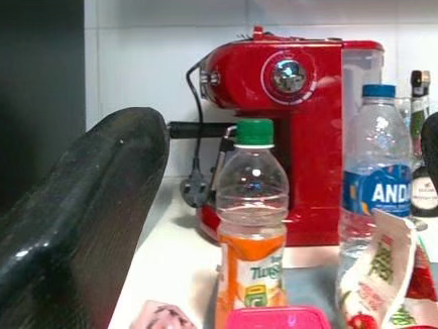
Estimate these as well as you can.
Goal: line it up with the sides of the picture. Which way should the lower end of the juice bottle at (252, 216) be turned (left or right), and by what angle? 0 degrees.
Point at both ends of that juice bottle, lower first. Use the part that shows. (252, 328) and (253, 119)
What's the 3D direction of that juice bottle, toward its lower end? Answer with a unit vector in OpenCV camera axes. x=0.00, y=1.00, z=0.04
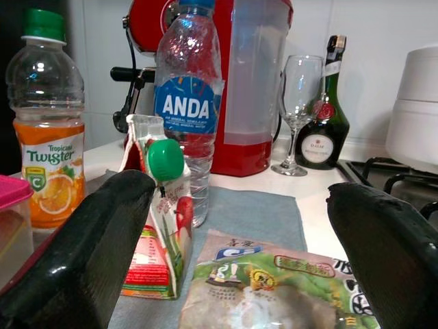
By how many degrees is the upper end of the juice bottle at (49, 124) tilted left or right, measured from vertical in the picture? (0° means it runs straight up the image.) Left by 7 degrees.
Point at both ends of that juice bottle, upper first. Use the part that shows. (36, 9) and (61, 226)
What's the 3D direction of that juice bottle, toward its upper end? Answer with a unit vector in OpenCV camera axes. x=-0.01, y=-0.98, z=-0.18
